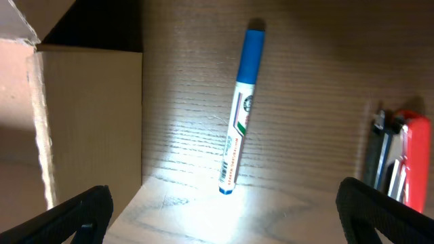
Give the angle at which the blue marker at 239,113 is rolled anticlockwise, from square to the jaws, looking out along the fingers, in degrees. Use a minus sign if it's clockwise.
-8
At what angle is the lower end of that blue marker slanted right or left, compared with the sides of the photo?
left by 10 degrees
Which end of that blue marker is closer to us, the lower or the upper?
the upper end
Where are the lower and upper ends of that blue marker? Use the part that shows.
224,194 and 255,29
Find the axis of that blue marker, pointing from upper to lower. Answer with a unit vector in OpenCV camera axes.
x=-0.14, y=0.93, z=0.35
